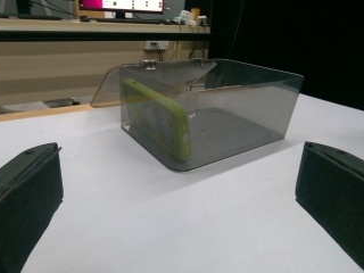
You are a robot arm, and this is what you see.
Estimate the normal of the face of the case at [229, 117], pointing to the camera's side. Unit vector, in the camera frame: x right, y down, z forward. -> (0.60, 0.41, -0.69)
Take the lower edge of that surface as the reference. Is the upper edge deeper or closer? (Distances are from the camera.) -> closer
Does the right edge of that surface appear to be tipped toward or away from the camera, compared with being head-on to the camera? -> away
